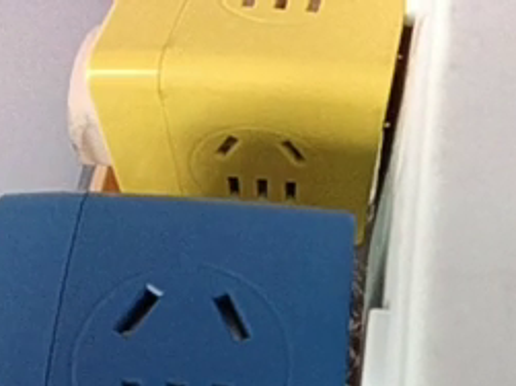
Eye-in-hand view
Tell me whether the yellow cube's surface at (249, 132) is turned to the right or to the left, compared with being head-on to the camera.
To the left.

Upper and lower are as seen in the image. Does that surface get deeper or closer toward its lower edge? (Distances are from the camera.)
Deeper.

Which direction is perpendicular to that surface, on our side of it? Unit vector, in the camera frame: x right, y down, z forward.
(-0.22, 0.72, -0.65)

